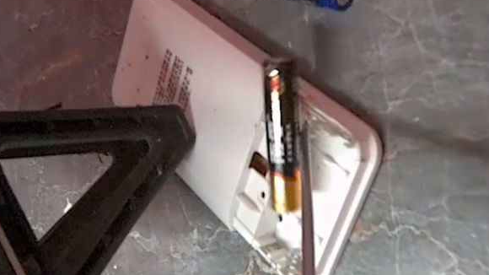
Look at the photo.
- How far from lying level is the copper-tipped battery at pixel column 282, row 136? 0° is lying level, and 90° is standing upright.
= 2°
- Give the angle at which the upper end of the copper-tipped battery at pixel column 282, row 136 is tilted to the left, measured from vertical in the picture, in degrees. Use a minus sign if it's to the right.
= 2
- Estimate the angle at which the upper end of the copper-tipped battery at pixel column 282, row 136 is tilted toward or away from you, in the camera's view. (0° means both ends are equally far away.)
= away from me by 1°
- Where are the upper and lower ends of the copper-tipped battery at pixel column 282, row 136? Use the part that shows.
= column 279, row 58 and column 285, row 215
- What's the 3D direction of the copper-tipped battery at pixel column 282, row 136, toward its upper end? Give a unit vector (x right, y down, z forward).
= x=-0.04, y=-1.00, z=0.02
